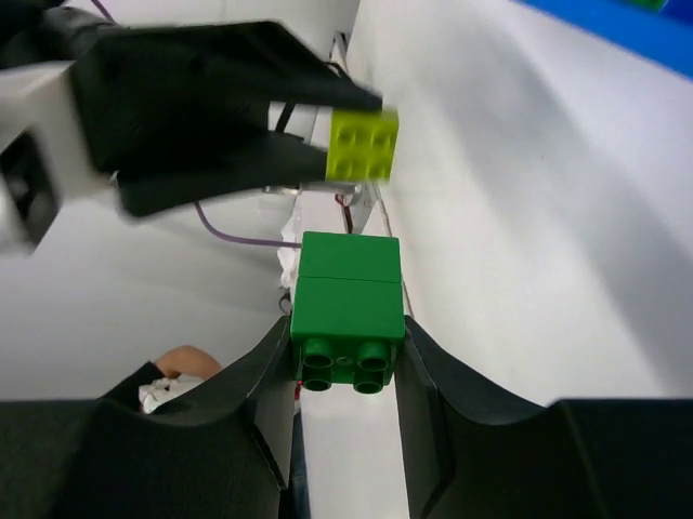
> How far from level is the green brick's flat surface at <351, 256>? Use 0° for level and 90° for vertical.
77°
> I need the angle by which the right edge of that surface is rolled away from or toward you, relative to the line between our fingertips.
away by 2°
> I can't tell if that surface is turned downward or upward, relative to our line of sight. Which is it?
up
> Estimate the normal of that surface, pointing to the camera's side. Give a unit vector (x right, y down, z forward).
(0.02, -0.65, -0.76)
